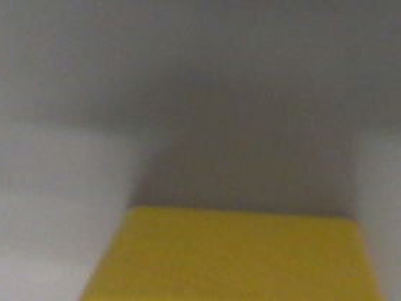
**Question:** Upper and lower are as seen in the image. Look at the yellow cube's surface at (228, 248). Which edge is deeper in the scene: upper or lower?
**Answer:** upper

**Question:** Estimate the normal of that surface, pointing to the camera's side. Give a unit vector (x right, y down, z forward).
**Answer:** (0.06, -0.97, -0.25)

